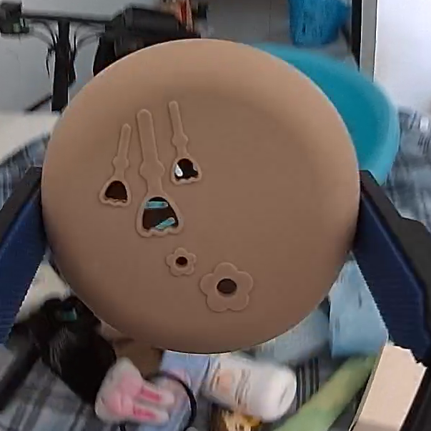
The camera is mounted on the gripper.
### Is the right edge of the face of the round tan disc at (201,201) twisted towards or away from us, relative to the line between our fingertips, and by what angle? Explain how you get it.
Normal (right, down, forward): x=-0.03, y=0.25, z=-0.97
Line between the fingertips: x=1.00, y=-0.01, z=0.05
Result: towards us by 5 degrees

